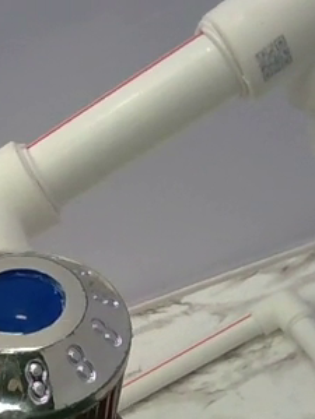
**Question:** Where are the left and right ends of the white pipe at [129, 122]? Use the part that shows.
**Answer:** [41, 181] and [227, 57]

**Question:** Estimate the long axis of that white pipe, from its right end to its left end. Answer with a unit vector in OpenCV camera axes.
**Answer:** [-0.85, 0.52, -0.09]

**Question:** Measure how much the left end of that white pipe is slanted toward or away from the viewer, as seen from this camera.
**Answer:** toward the viewer by 7°

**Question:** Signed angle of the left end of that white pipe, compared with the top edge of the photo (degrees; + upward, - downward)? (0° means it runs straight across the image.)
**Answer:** -34

